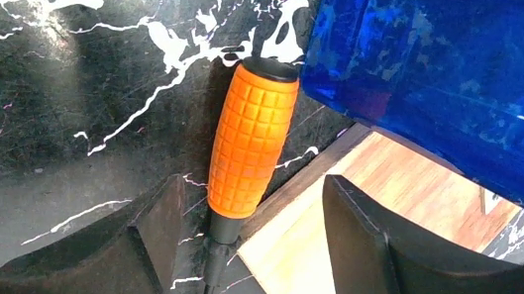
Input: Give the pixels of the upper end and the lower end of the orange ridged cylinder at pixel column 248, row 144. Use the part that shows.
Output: column 268, row 71 and column 227, row 217
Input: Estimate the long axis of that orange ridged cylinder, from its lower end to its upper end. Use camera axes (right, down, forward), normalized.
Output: [0.25, -0.87, -0.42]
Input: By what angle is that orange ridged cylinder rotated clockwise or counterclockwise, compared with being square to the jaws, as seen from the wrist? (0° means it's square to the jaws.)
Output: clockwise by 16°
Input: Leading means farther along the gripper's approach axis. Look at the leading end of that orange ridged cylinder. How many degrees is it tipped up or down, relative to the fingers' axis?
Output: up by 63°
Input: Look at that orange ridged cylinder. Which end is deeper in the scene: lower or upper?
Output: lower
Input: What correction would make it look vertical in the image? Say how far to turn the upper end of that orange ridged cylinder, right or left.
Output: turn it left by 15°
